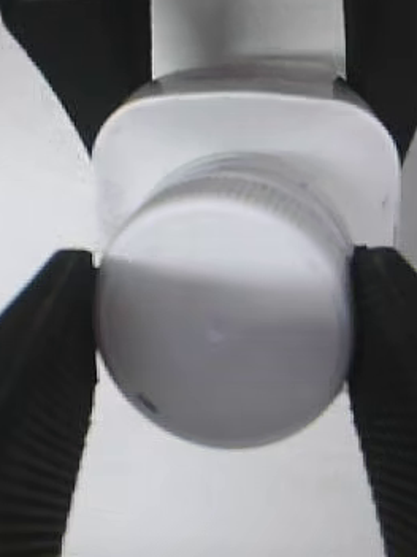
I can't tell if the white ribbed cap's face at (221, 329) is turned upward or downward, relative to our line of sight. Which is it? down
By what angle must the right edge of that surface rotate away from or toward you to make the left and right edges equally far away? turn it away from me by 11°
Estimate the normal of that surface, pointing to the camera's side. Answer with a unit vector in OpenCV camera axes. x=-0.19, y=0.36, z=-0.92
